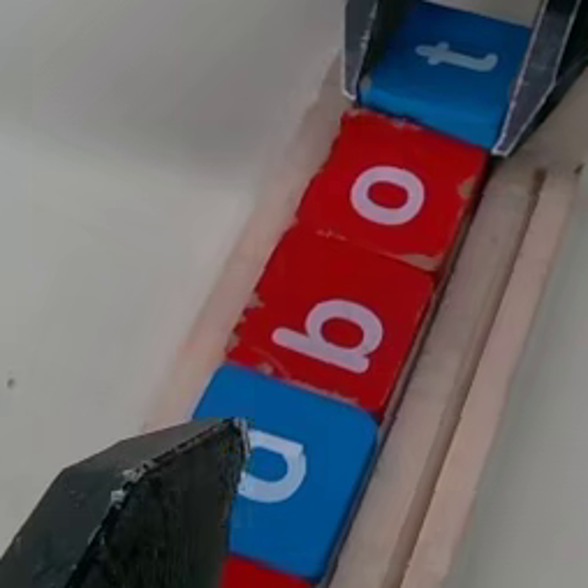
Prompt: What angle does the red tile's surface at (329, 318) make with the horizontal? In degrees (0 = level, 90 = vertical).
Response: 4°

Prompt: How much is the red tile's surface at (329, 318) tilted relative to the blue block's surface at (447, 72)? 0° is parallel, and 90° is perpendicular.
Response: 2°

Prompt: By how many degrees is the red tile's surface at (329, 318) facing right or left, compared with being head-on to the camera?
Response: 1° left

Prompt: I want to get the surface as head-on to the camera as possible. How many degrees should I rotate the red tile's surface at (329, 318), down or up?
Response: turn it 28° down

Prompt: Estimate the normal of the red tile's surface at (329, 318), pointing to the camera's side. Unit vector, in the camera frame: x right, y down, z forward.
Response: (-0.04, -0.49, -0.87)

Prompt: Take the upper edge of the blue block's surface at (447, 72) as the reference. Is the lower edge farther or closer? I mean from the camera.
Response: closer

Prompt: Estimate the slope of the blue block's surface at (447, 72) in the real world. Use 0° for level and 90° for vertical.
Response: 2°

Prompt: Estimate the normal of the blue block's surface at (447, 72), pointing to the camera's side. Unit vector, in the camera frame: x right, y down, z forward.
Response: (-0.08, -0.49, -0.87)

